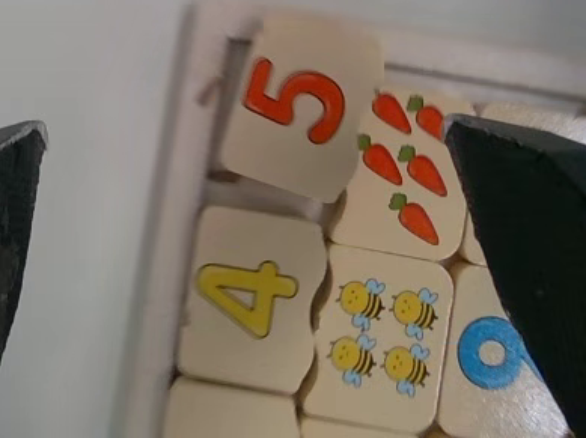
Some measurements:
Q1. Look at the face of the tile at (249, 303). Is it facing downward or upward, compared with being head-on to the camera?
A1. Down

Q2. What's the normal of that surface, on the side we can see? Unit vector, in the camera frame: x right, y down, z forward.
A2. [0.10, 0.14, -0.98]

